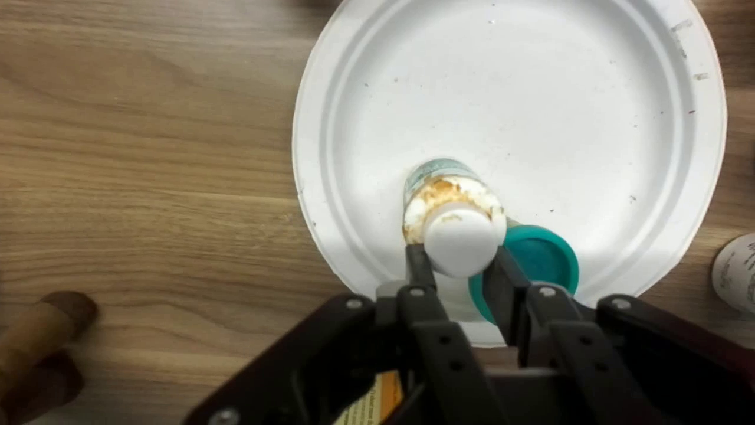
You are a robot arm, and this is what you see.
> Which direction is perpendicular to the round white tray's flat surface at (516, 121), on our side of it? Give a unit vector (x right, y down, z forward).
(-0.05, 0.21, -0.98)
